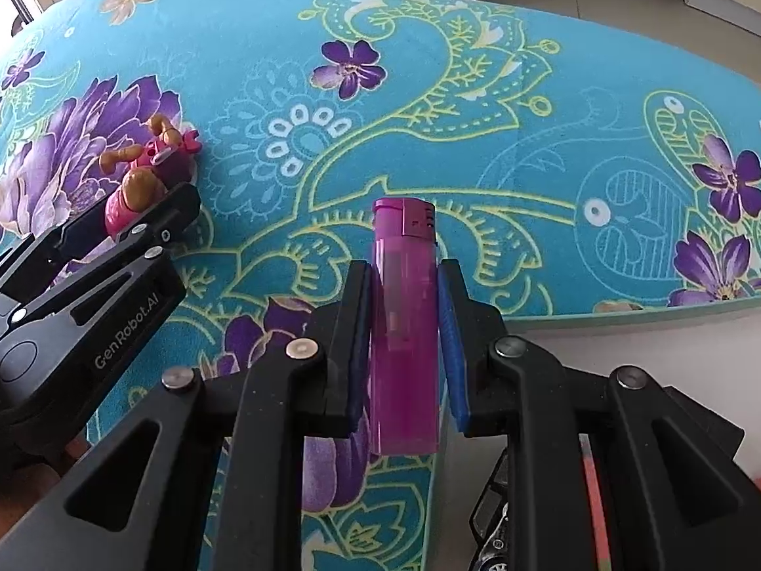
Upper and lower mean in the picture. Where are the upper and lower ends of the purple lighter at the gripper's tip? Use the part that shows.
(406, 197) and (401, 455)
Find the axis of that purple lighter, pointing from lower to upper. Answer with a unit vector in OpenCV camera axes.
(0.03, -0.99, 0.16)
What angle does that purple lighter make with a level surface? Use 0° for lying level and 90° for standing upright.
3°
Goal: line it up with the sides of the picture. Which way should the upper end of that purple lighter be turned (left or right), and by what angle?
Turn it 1° left
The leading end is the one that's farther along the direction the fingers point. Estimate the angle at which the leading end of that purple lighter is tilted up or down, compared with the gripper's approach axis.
49° up
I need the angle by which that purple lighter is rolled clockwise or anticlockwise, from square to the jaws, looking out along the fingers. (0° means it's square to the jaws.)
1° clockwise
